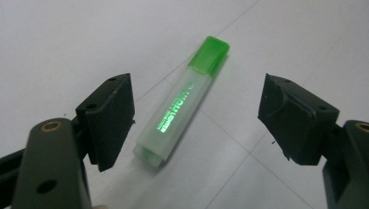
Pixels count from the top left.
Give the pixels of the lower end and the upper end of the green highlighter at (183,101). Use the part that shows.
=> (145,162) and (221,39)
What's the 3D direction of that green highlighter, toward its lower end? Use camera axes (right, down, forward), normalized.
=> (-0.48, 0.79, -0.38)
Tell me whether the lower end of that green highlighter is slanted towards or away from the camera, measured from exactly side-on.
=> towards
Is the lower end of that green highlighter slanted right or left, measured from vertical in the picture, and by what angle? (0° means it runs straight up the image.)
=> left by 32°
